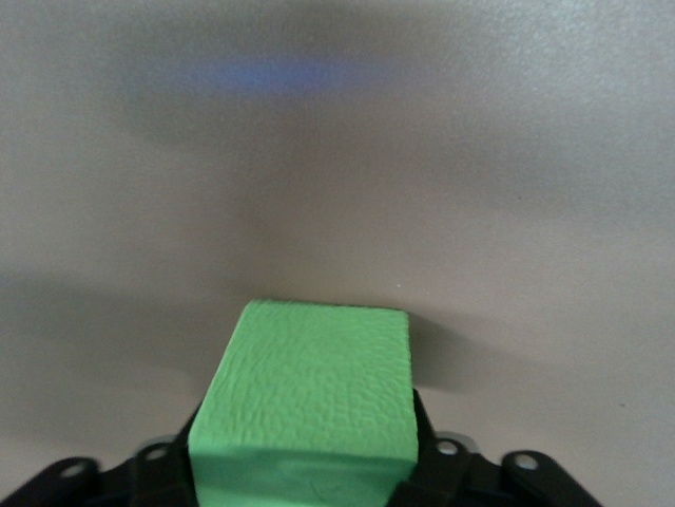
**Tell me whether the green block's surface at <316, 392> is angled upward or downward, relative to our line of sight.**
upward

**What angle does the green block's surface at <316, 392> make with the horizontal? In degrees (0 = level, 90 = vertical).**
87 degrees

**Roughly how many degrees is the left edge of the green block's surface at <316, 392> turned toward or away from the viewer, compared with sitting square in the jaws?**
toward the viewer by 2 degrees

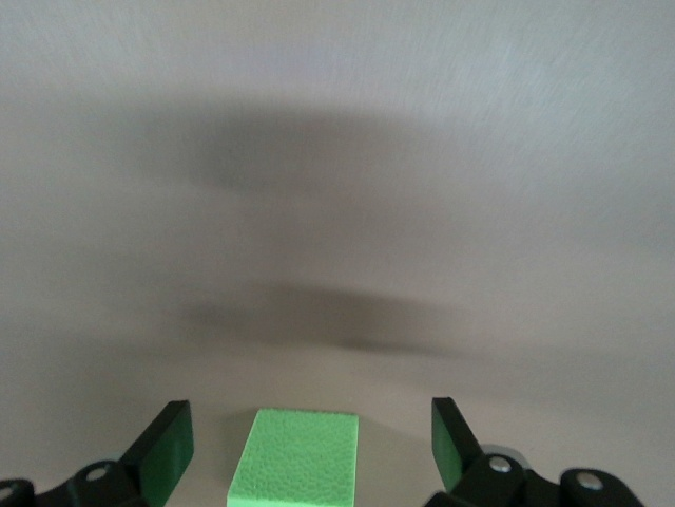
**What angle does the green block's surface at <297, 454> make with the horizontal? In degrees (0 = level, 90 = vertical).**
86 degrees

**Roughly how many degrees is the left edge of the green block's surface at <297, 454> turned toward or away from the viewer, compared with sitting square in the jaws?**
toward the viewer by 1 degree

